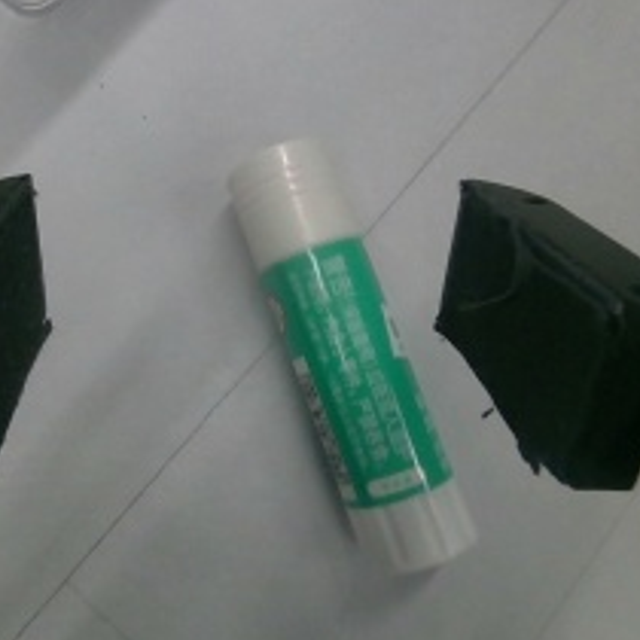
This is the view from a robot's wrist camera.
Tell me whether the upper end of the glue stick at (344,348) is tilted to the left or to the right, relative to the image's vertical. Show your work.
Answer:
Ends: upper (268,148); lower (427,568)
Result: Left.
